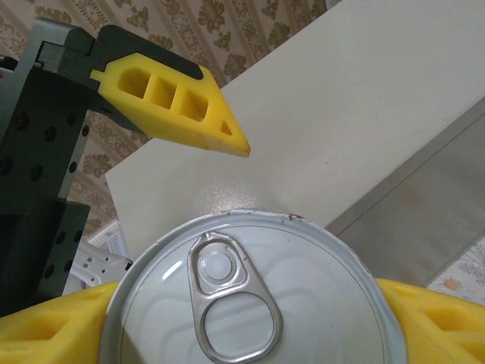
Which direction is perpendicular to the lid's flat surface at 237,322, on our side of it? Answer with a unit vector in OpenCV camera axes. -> (-0.08, -0.15, -0.99)
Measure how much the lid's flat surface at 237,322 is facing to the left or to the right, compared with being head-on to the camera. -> 5° to the left
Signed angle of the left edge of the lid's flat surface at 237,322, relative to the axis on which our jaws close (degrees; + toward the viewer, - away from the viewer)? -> -4
